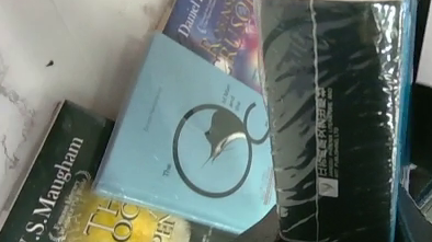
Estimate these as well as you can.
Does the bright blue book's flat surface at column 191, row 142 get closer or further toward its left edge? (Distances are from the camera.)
closer
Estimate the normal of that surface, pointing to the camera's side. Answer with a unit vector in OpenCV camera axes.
(0.60, -0.14, -0.79)
